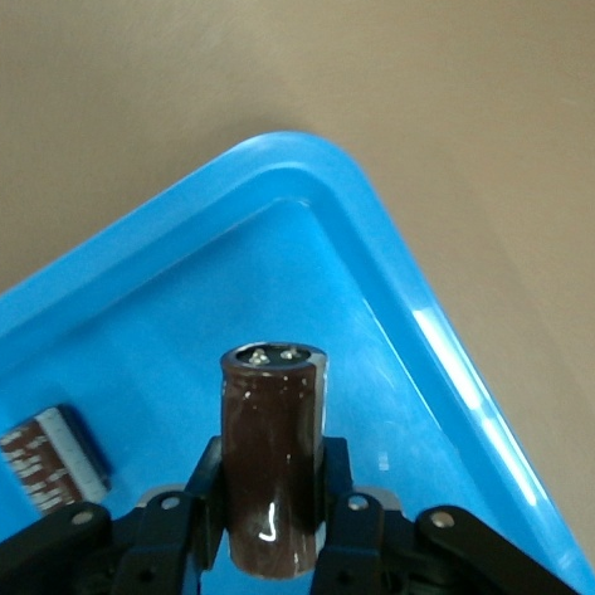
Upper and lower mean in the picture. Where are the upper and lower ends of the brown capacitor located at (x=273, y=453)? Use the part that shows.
(x=277, y=343) and (x=269, y=578)
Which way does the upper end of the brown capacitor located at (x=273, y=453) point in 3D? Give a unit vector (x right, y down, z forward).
x=0.04, y=-0.99, z=-0.10
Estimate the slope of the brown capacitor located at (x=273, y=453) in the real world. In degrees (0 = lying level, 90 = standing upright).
2°
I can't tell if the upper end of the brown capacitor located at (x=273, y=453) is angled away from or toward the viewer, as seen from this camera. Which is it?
toward the viewer
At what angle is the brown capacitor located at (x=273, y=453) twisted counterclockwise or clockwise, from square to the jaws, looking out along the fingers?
clockwise by 4°
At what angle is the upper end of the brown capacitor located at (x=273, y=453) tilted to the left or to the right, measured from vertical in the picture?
to the right by 2°
